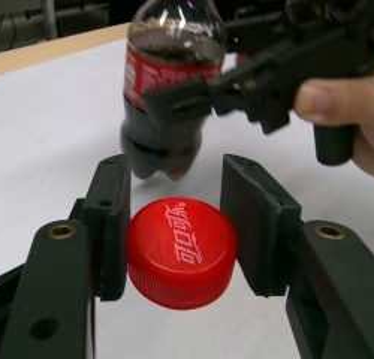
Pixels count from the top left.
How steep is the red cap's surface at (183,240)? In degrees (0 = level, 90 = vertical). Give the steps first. Normal (right, down, forward): x=0.11, y=-0.75, z=-0.65
Up: x=0.18, y=-0.69, z=-0.70
Result: 6°
